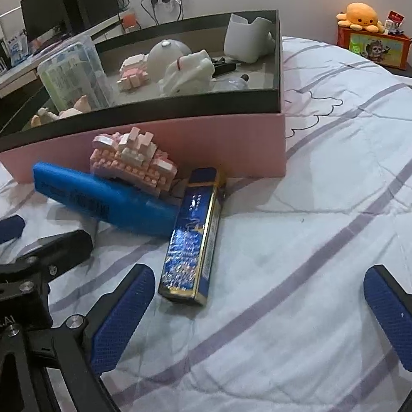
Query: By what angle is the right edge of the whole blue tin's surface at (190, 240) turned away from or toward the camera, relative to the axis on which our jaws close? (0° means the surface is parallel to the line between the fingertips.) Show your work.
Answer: Normal (right, down, forward): (-0.26, -0.58, -0.77)
Line between the fingertips: (0.98, 0.01, -0.20)
Result: 6° toward.
